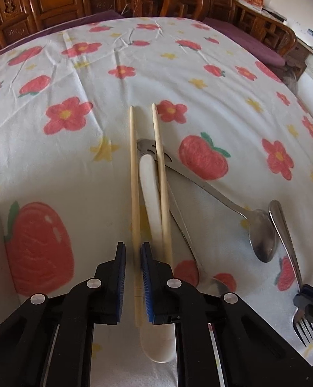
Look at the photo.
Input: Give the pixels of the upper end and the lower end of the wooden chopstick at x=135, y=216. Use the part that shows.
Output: x=131, y=106 and x=139, y=327
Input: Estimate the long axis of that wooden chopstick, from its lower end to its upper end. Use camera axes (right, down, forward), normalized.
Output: [-0.07, -0.94, 0.33]
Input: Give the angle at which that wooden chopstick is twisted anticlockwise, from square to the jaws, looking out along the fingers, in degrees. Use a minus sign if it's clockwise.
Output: 2
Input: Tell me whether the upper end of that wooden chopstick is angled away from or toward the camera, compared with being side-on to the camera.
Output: Away.
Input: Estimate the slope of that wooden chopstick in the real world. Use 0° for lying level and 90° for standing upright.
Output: 1 degree.
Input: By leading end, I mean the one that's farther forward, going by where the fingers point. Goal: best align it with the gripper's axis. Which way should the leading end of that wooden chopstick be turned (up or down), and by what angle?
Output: Turn it down by 58 degrees.
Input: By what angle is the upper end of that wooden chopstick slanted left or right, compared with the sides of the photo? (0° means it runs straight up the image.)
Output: Left by 2 degrees.
